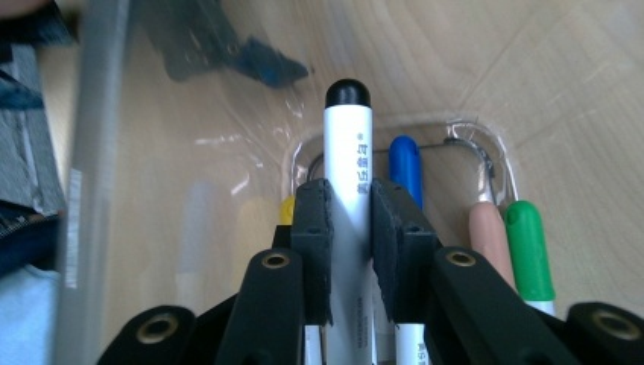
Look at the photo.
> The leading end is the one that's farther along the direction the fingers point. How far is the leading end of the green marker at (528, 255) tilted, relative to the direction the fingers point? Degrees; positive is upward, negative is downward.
58
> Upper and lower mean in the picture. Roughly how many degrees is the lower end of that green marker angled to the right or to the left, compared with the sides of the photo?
10 degrees right
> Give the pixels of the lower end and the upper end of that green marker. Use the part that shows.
(539, 313) and (519, 201)
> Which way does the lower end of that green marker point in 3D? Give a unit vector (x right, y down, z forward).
x=0.03, y=0.97, z=-0.25
